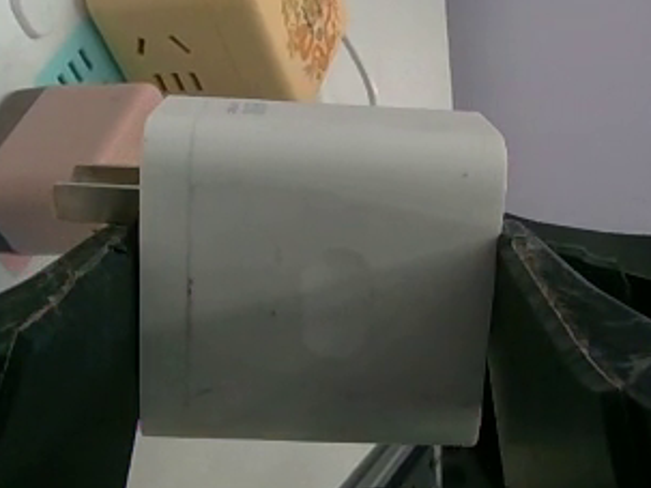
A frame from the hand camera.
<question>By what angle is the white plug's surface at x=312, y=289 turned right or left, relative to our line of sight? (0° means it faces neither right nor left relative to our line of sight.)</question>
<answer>left by 1°</answer>
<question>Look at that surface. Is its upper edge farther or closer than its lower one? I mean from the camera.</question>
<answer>closer</answer>
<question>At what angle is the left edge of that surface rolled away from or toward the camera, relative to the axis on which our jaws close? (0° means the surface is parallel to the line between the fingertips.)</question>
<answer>toward by 2°</answer>
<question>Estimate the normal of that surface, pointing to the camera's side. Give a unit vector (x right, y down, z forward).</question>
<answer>[0.00, 0.29, -0.96]</answer>
